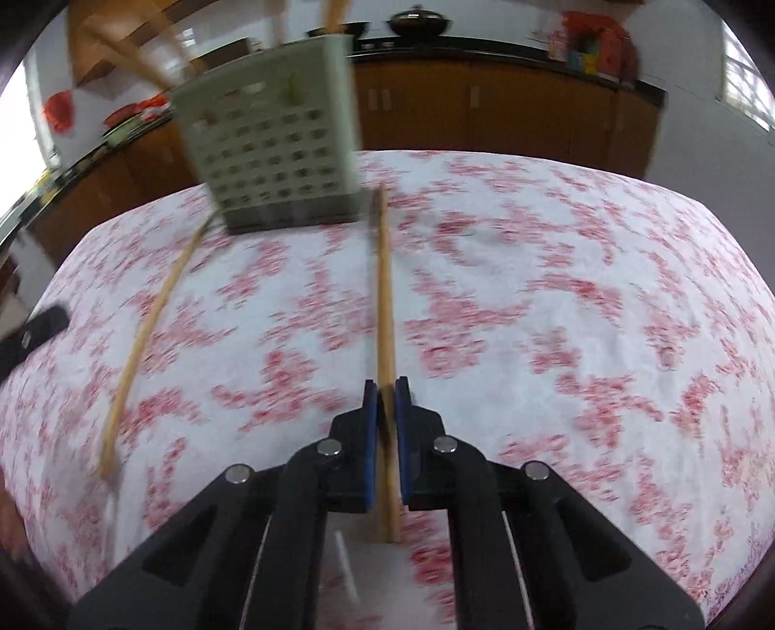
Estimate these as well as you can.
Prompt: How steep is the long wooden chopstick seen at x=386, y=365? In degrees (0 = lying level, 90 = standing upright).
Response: 0 degrees

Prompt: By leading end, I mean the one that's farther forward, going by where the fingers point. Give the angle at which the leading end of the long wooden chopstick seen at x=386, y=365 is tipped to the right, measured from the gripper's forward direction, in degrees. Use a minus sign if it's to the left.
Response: -1

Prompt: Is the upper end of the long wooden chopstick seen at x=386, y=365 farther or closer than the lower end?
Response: farther

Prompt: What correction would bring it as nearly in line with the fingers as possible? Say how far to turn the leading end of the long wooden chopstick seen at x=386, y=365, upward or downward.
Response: turn it 36 degrees down

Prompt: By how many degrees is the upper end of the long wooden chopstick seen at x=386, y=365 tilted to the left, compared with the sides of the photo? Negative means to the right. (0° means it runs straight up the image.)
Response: 1

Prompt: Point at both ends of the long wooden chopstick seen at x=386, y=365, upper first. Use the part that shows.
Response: x=382, y=186 and x=391, y=542

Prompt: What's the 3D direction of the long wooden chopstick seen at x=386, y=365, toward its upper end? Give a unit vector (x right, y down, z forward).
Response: [-0.02, -0.77, 0.63]

